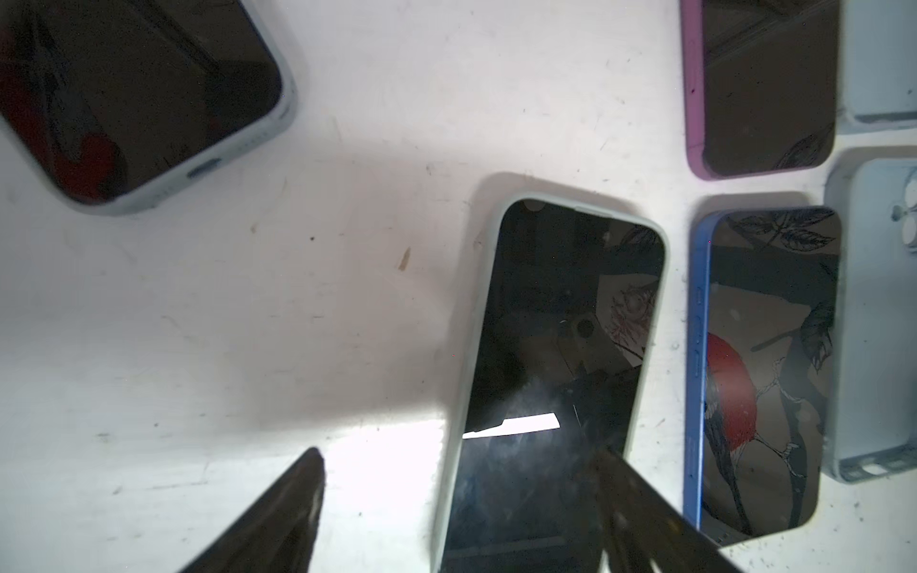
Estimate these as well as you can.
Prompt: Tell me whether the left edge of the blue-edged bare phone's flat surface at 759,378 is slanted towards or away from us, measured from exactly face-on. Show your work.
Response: Normal (right, down, forward): [0.19, 0.12, -0.97]
Result: Towards

